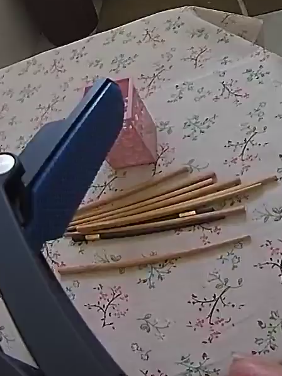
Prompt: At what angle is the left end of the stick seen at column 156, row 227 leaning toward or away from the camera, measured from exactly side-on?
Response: 17 degrees away from the camera

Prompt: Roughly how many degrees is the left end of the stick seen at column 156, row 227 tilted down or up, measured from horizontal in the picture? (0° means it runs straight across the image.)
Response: 10 degrees down

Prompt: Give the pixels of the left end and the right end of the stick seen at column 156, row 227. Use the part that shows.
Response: column 67, row 238 and column 245, row 207

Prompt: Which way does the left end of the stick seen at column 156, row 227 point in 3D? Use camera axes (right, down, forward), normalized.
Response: [-0.93, 0.22, 0.29]

